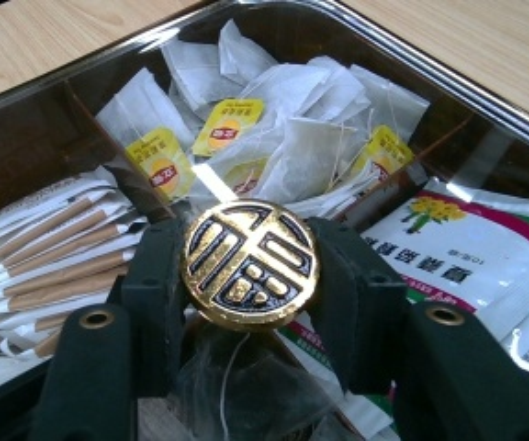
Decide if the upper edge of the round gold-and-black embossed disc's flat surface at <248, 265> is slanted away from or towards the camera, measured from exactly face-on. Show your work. Normal (right, down, forward): [0.01, -0.58, -0.82]
Result: Away from the camera.
